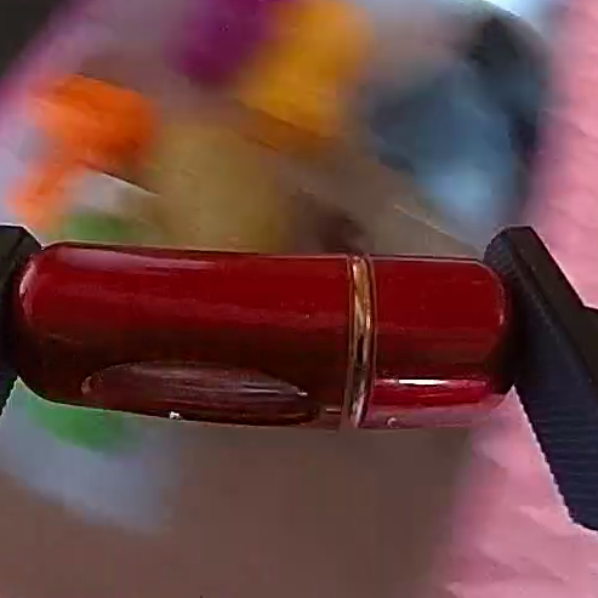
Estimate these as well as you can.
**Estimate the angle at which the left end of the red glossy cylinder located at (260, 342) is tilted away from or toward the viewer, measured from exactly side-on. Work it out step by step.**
Ends: left (12, 325); right (508, 337)
Axis, right to left (right, down, forward): x=-1.00, y=-0.01, z=0.00
Result: away from the viewer by 3°

